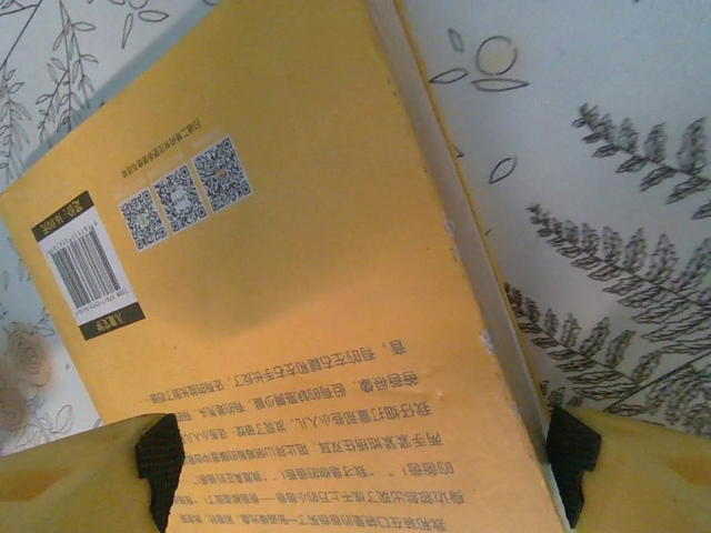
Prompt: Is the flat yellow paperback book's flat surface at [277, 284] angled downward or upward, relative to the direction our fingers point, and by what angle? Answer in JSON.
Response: {"direction": "up", "degrees": 9}

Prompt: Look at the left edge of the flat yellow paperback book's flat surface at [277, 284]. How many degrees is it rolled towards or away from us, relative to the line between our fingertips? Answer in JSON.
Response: {"direction": "away", "degrees": 24}

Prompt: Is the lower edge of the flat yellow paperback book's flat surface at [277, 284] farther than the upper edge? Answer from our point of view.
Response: Yes.

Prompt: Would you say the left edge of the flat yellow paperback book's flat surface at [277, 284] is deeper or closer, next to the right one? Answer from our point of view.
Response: Deeper.

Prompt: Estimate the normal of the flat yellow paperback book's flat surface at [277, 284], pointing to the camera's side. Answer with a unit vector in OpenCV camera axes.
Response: (-0.41, 0.26, -0.87)

